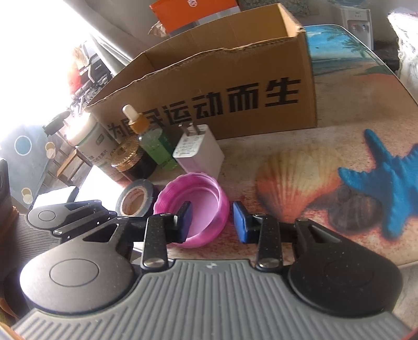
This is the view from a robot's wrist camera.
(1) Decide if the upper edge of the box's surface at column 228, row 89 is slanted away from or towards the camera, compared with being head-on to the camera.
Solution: towards
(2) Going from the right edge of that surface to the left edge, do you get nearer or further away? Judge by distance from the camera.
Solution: further away
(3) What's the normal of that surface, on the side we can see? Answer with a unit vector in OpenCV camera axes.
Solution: x=-0.19, y=0.85, z=-0.49
